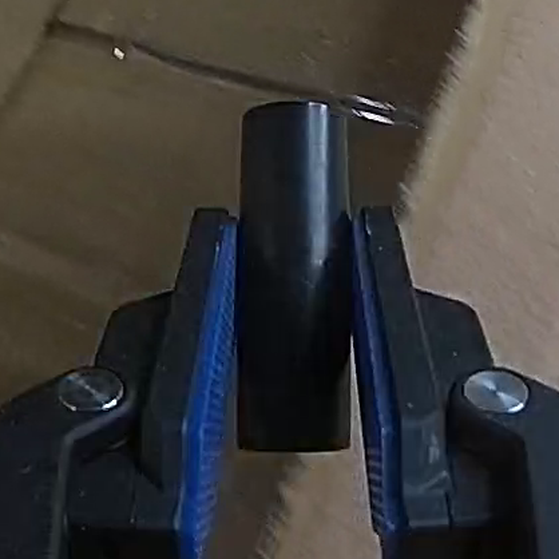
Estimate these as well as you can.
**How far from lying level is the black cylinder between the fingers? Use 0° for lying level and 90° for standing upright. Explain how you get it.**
Ends: upper (299,101); lower (291,453)
Axis, lower to upper (right, down, forward): (0.03, -1.00, 0.03)
Up: (-0.23, -0.32, -0.92)
Result: 17 deg

